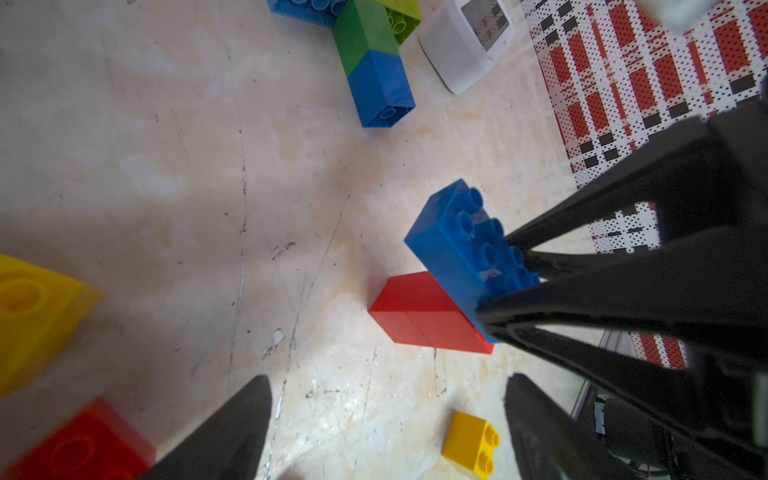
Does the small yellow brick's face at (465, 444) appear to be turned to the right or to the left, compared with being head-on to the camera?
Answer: left
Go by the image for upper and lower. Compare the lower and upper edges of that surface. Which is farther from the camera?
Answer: upper
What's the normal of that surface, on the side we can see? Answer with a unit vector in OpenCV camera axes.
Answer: [-0.63, -0.71, -0.32]
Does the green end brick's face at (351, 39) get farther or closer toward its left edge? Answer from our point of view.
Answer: farther
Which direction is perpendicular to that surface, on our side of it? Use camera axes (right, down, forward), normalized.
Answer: [-0.72, 0.25, -0.64]
